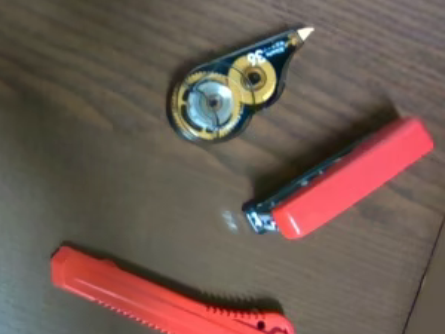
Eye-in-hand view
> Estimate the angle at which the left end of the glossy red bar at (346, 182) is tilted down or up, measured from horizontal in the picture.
36 deg down
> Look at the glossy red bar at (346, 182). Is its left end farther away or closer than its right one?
closer
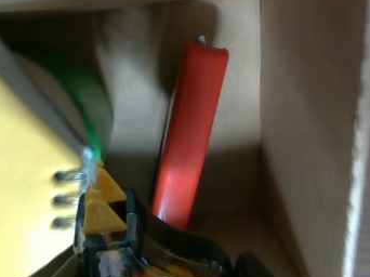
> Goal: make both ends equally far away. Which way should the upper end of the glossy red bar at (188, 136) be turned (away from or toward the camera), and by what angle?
turn it 13 deg away from the camera
